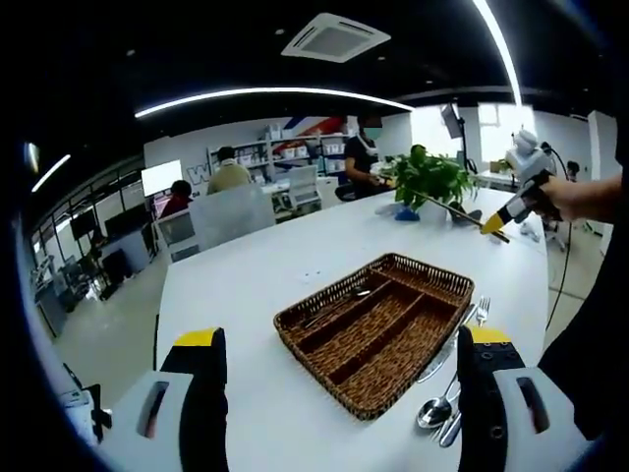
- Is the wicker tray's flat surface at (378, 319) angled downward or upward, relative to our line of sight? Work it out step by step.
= Normal (right, down, forward): x=-0.15, y=-0.92, z=-0.36
Result: Upward
